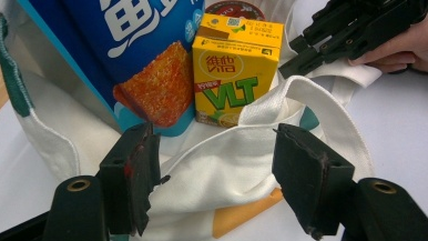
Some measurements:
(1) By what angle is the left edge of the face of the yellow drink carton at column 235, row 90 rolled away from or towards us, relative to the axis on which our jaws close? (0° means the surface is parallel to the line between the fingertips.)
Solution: 14° away
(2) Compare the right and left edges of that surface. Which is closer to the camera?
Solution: Right
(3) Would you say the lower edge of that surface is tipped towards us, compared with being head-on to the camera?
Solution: No
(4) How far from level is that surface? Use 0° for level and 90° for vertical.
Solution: 89°
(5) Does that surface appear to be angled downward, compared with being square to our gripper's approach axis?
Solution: Yes
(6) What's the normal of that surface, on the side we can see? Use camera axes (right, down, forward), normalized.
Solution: x=-0.20, y=0.82, z=-0.54
